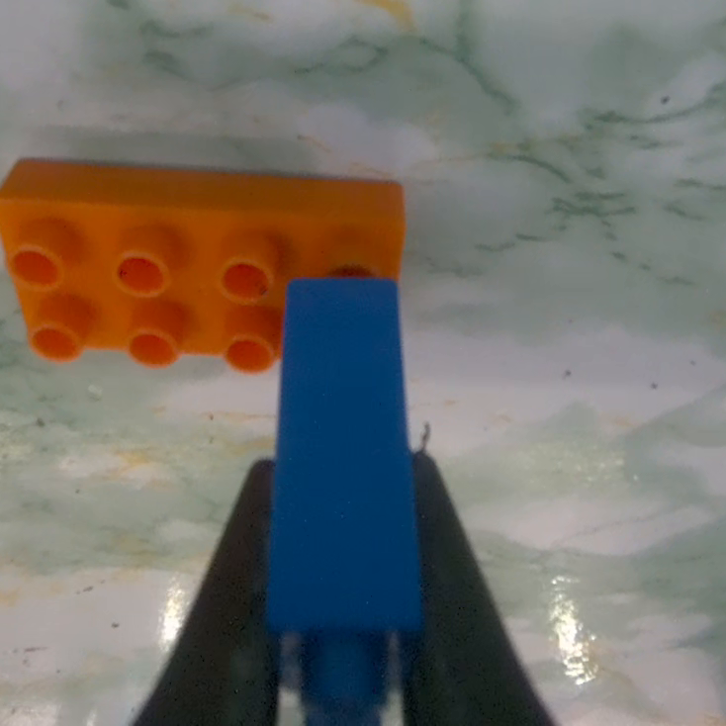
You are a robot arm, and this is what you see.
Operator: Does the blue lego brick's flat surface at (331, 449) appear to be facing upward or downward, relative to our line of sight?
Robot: up
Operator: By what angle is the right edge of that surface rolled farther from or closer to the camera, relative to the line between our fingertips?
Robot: farther by 2 deg
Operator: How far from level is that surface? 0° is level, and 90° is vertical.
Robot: 80 deg
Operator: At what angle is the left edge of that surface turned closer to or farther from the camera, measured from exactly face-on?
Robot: closer by 3 deg
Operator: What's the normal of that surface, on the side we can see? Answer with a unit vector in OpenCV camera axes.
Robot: x=0.09, y=-0.47, z=-0.88
